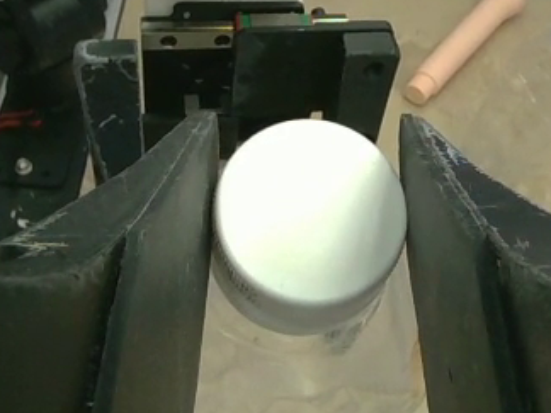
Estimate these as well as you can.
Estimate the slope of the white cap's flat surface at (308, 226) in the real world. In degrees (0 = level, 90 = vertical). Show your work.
Normal (right, down, forward): x=0.08, y=-0.41, z=-0.91
Up: x=0.13, y=-0.50, z=-0.86
Result: 6 degrees.
